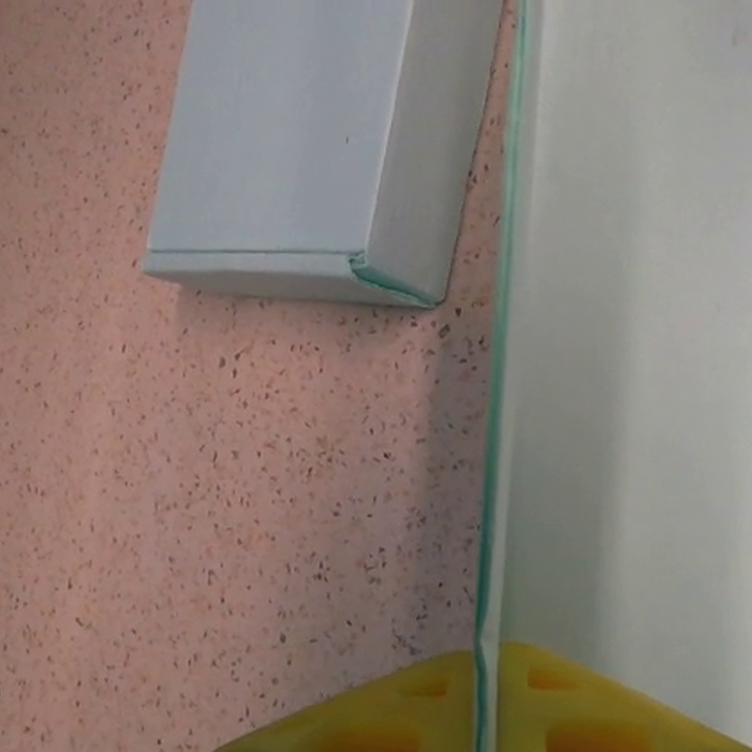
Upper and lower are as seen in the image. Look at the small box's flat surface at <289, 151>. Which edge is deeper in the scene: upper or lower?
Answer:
Upper
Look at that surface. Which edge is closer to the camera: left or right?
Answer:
Right
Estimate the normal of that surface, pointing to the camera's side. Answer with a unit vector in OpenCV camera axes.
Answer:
[-0.62, -0.16, -0.77]
